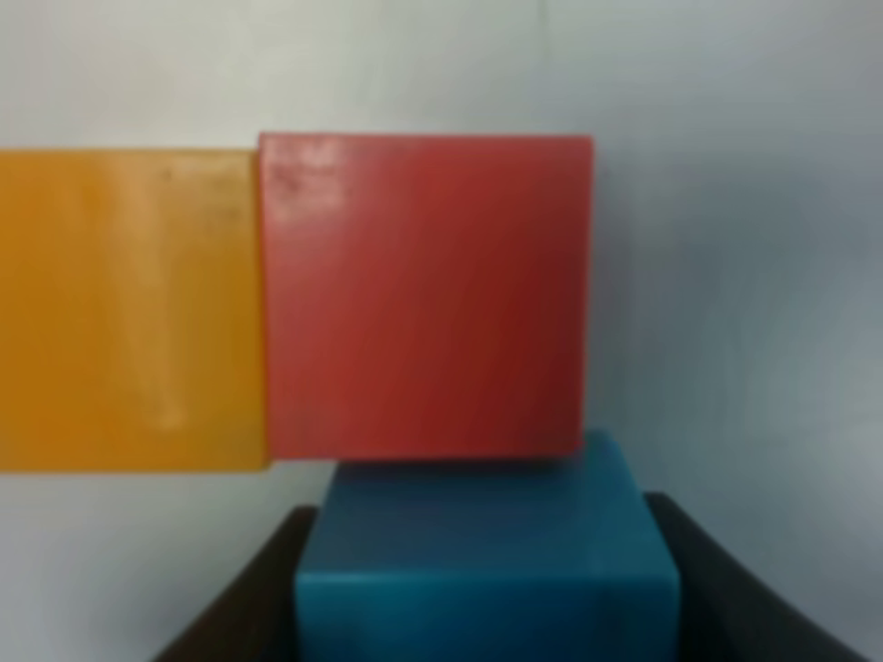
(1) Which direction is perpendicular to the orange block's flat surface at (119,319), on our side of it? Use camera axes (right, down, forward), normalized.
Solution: (0.03, 0.20, -0.98)
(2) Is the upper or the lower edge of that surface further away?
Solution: the lower edge
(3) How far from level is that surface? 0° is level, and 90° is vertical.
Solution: 2°
